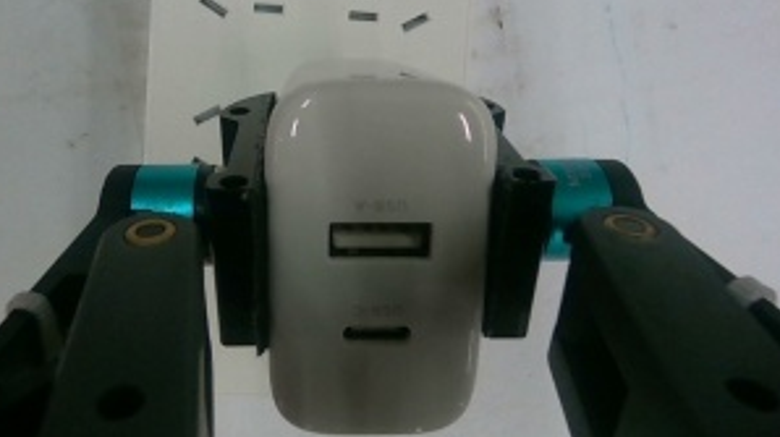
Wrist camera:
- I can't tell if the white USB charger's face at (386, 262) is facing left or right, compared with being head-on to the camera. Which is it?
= right
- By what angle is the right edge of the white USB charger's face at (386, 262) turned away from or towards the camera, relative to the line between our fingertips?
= 0 degrees
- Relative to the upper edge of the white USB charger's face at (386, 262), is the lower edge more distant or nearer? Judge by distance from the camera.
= more distant
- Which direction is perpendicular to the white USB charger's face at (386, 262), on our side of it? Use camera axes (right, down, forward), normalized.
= x=0.14, y=0.30, z=-0.95
